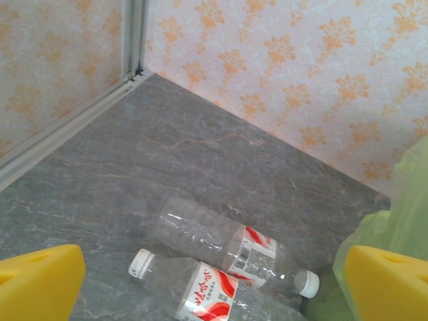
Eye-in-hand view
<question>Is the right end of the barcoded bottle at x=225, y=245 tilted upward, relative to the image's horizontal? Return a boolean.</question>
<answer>false</answer>
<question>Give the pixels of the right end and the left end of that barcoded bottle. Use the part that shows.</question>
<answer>x=316, y=292 and x=145, y=204</answer>
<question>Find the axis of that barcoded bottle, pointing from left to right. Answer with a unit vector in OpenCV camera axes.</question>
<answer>x=0.89, y=0.45, z=-0.03</answer>
